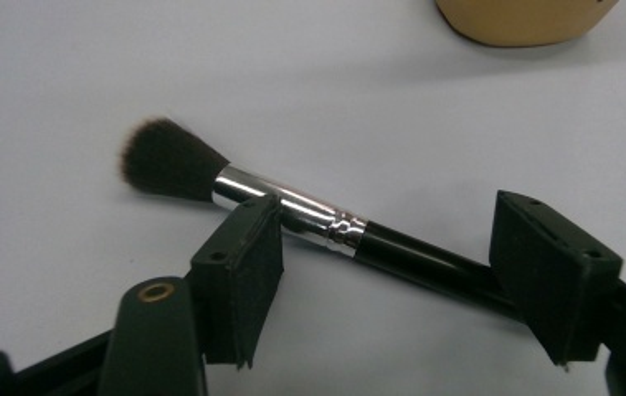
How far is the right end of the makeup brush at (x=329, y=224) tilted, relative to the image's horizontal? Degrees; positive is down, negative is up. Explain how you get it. Ends: right (x=524, y=304); left (x=127, y=141)
Result: 22
